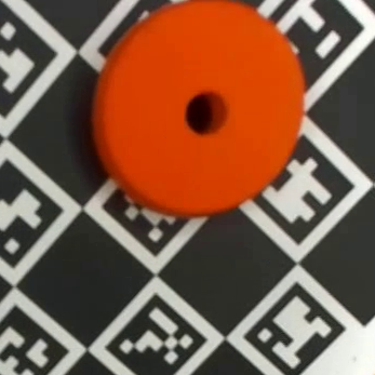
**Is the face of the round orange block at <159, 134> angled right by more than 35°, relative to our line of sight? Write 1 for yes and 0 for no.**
0

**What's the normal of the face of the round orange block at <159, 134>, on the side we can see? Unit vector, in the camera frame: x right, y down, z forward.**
(0.28, 0.04, -0.96)

